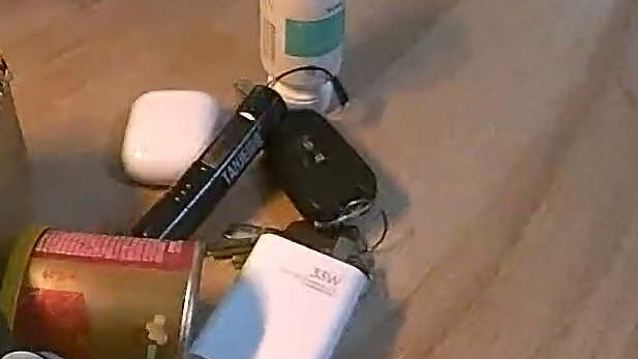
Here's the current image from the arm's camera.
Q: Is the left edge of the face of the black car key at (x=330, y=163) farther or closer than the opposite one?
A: closer
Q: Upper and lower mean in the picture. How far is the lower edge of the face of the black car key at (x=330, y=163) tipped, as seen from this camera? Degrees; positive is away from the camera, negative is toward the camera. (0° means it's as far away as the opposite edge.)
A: -47
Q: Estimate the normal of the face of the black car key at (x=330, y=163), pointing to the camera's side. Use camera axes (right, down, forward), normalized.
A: [0.09, -0.71, -0.70]
